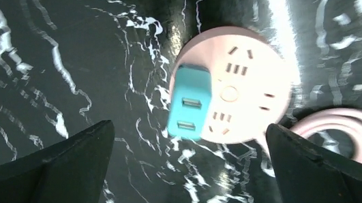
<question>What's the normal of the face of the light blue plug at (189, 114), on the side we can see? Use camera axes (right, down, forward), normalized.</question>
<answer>x=-0.07, y=0.47, z=-0.88</answer>
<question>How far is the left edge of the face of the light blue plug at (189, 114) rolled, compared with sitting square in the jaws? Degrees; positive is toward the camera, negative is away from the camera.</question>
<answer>-2</answer>
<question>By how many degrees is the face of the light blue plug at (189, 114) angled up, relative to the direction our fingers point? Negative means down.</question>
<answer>23</answer>
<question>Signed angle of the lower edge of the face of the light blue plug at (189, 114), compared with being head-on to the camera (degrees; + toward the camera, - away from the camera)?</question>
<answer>-31</answer>
